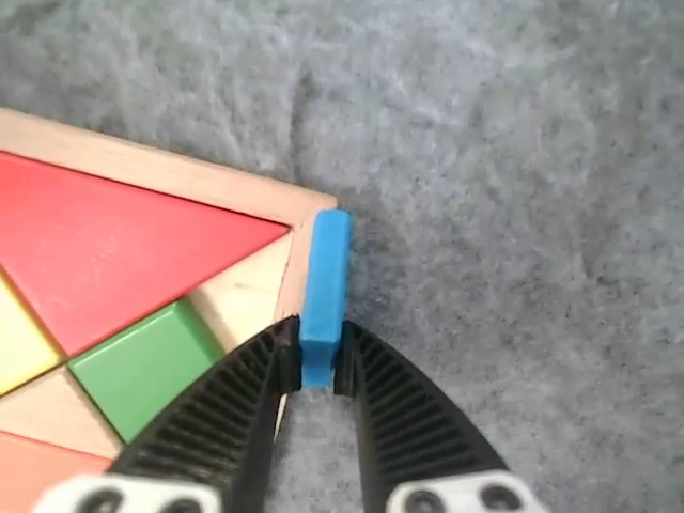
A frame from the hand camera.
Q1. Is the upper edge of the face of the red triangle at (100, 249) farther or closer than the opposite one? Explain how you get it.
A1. Normal (right, down, forward): [0.00, 0.19, -0.98]
Result: Closer

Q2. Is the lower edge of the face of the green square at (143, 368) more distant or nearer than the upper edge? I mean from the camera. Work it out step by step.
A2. Normal (right, down, forward): [0.03, 0.24, -0.97]
Result: More distant

